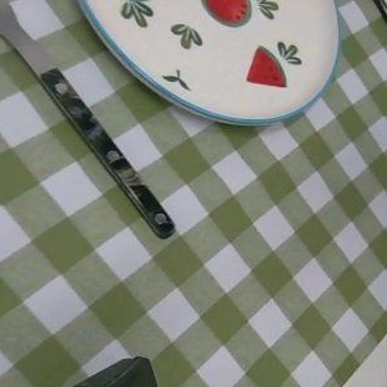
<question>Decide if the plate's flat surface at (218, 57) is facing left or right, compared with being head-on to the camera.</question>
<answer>Right.</answer>
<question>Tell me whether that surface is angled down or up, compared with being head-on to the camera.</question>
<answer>Up.</answer>
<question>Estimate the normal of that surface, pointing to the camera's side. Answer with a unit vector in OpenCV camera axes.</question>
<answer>(0.33, -0.38, -0.86)</answer>
